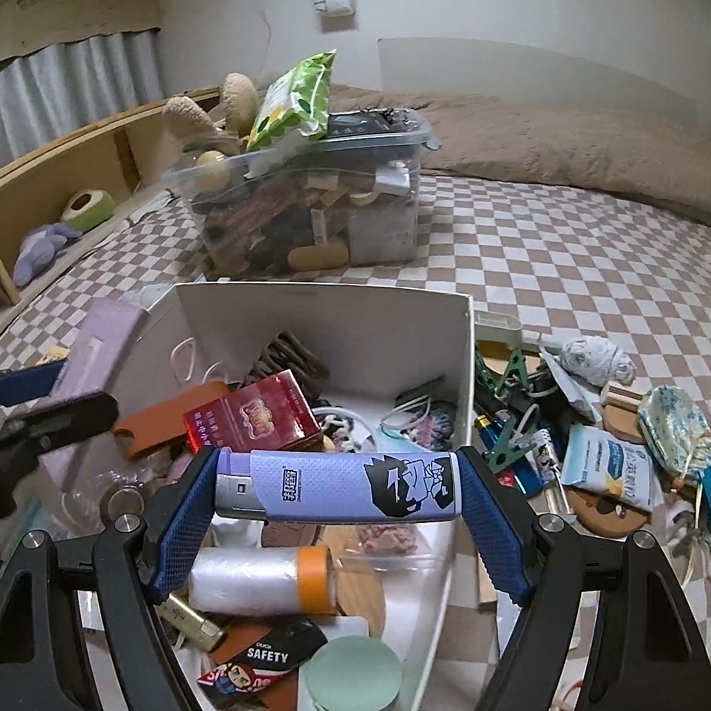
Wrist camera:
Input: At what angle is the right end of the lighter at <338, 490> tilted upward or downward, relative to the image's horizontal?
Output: Downward by 1 deg.
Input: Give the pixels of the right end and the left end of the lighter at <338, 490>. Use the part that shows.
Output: <462, 486> and <215, 483>
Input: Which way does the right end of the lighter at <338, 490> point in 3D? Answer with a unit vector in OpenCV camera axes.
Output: (1.00, 0.00, 0.02)
